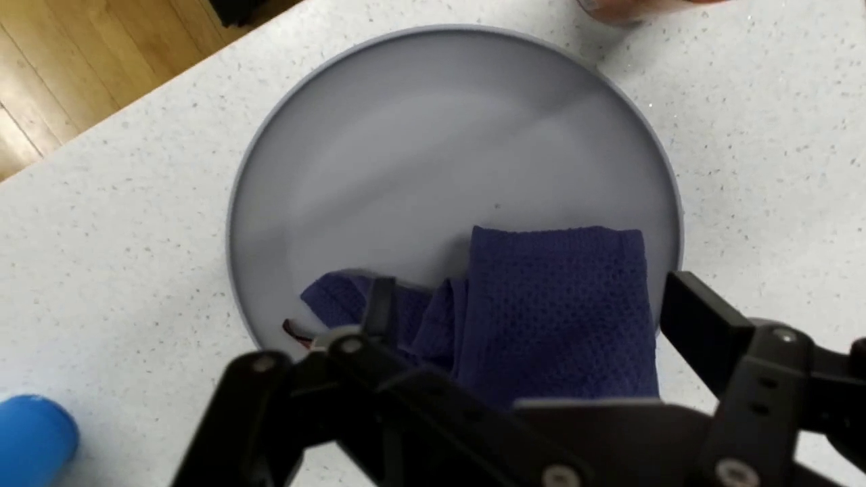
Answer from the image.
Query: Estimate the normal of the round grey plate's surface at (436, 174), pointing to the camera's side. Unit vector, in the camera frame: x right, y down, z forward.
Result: x=-0.02, y=0.36, z=-0.93
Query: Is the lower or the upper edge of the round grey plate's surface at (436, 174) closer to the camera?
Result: the upper edge
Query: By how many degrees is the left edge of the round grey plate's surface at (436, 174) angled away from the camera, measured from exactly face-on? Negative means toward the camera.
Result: 1
